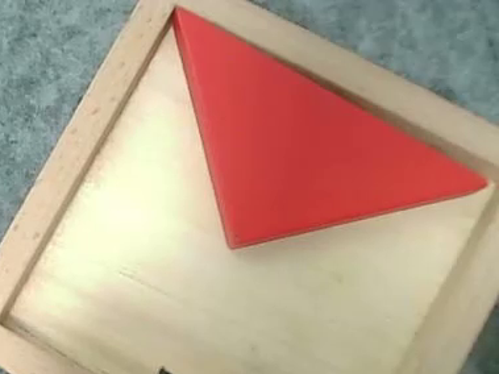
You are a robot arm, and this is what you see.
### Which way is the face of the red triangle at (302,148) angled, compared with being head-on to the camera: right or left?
Right.

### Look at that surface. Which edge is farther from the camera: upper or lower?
Upper.

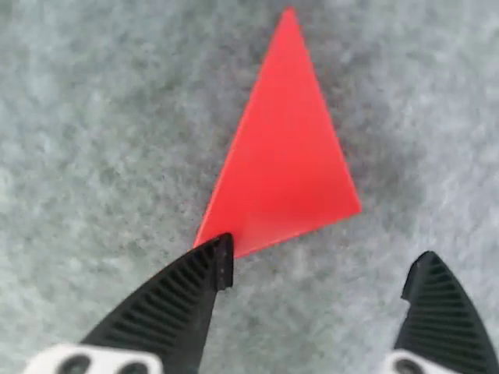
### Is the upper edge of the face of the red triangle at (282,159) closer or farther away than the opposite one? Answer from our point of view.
Closer.

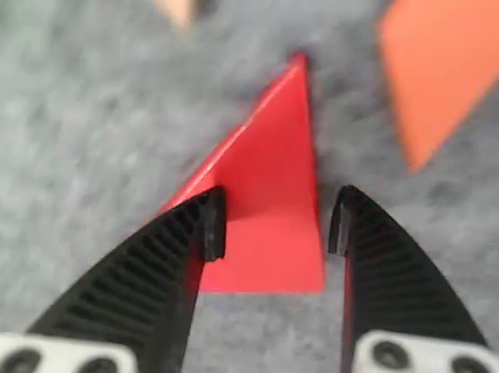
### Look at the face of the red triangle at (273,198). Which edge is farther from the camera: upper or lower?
Lower.

